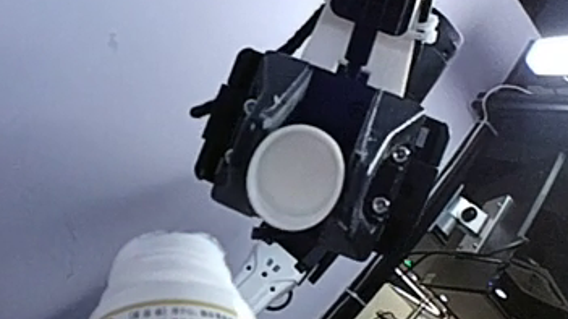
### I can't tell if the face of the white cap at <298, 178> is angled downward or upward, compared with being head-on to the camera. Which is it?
Down

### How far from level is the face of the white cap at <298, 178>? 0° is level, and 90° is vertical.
63°

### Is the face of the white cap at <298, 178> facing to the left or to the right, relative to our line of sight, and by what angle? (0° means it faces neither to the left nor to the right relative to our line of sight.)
Left by 11°

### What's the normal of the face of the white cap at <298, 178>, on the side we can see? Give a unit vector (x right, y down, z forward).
x=-0.21, y=0.24, z=-0.95

